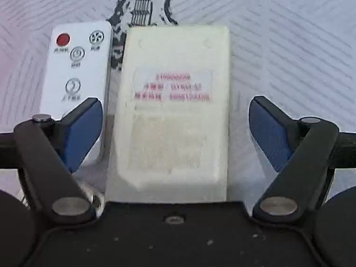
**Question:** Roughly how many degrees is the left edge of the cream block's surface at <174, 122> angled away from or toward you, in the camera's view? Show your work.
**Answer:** Normal (right, down, forward): x=-0.08, y=-0.21, z=-0.97
Result: 5° away.

